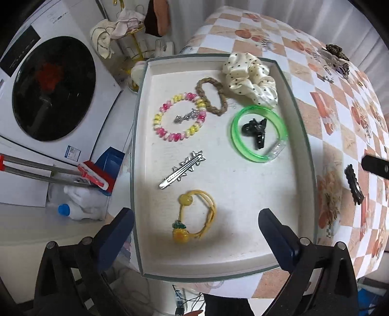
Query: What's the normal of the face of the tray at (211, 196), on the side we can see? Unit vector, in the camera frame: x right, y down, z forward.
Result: (-0.04, -0.25, -0.97)
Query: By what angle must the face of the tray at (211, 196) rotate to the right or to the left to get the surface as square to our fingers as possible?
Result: Turn it 3° right.
